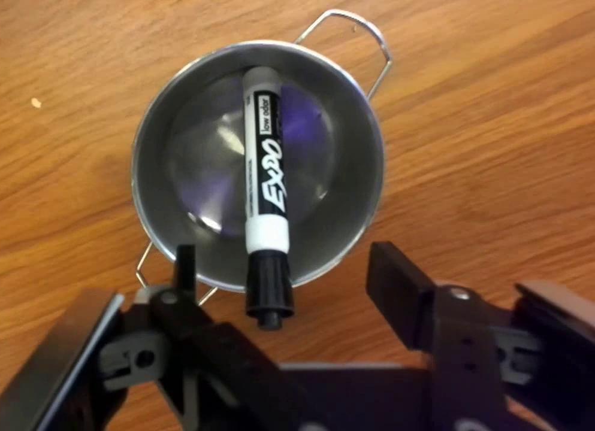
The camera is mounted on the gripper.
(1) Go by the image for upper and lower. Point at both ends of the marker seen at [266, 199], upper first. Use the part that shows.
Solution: [261, 66] and [270, 330]
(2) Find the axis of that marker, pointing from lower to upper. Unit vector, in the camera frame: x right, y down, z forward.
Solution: x=-0.05, y=-0.94, z=0.33
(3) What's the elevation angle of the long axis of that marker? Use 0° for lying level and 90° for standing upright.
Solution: 32°
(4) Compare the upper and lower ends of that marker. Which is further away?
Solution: the upper end
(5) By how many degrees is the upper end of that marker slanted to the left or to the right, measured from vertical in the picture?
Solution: 2° to the left
